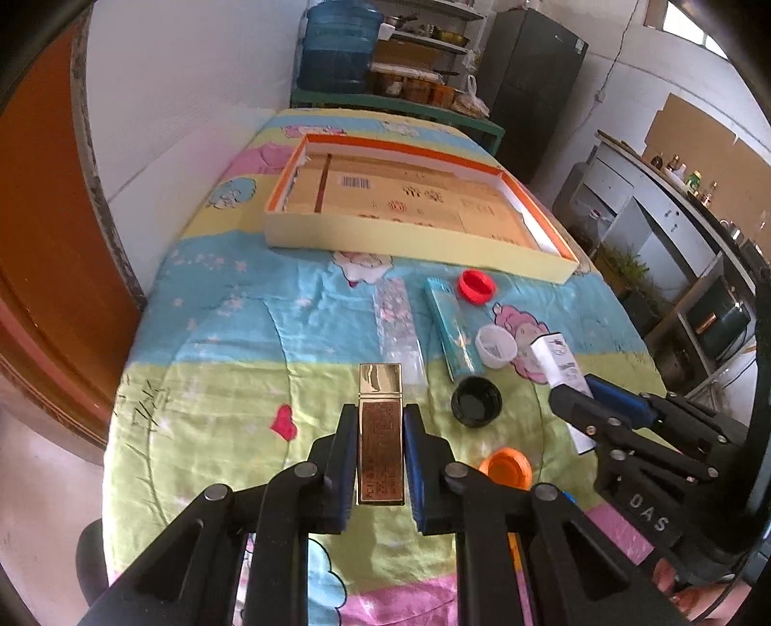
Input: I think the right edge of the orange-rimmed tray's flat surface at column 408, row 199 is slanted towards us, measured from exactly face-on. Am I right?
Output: no
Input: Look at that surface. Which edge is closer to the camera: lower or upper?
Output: lower
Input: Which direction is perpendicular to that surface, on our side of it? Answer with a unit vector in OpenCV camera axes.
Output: x=0.21, y=-0.64, z=-0.74
